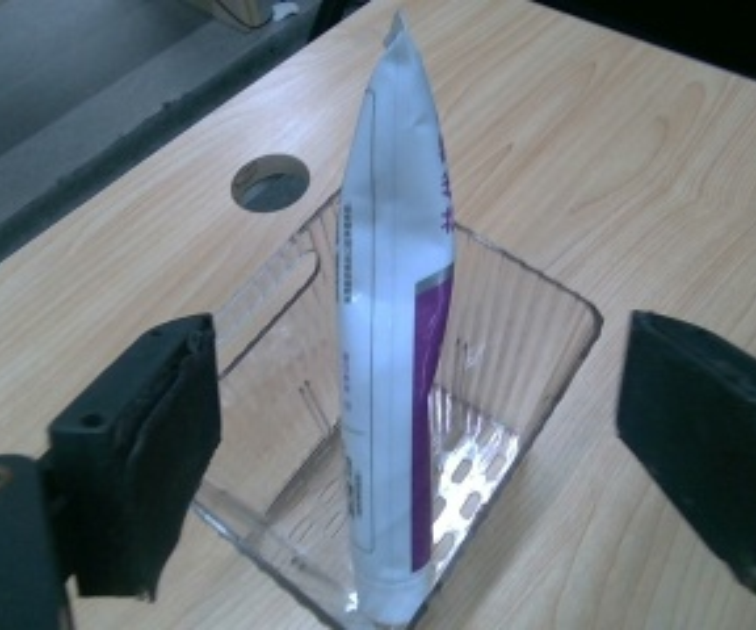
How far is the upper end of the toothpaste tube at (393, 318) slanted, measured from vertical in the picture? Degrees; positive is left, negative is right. -2
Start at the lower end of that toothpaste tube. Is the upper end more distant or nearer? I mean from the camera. Nearer.
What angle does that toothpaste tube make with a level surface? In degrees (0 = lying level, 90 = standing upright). 48°.
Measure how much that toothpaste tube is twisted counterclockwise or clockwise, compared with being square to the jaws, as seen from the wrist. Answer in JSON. {"direction": "clockwise", "degrees": 1}
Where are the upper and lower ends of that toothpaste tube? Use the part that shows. (403, 14) and (382, 623)
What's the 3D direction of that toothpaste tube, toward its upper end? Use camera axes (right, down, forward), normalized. [0.03, -0.96, -0.28]
